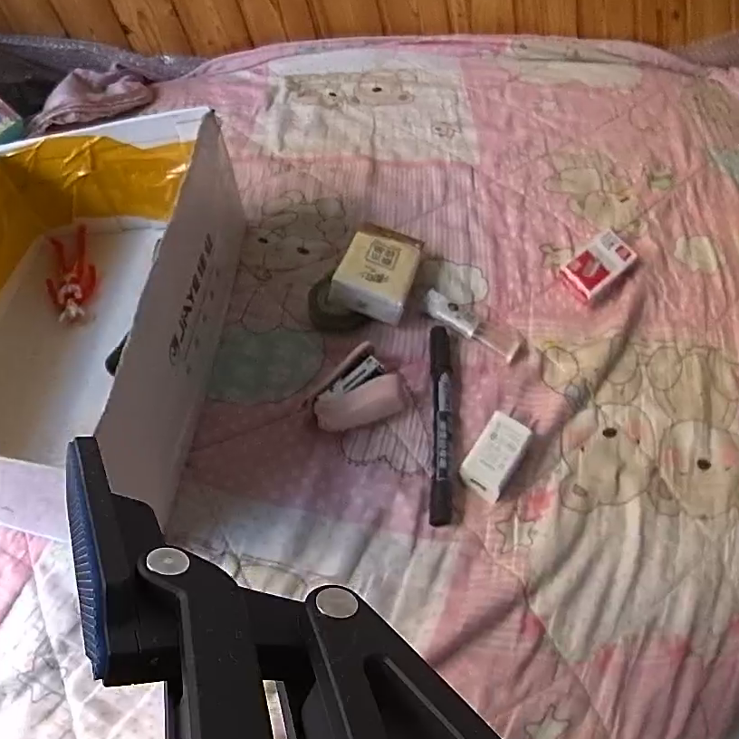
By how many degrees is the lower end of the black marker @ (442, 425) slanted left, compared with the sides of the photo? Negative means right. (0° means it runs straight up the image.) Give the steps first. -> Ends: lower (438, 525); upper (438, 325)
Result: 0
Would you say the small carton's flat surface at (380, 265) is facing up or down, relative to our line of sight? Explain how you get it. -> Normal (right, down, forward): [0.21, -0.60, -0.77]
Result: up
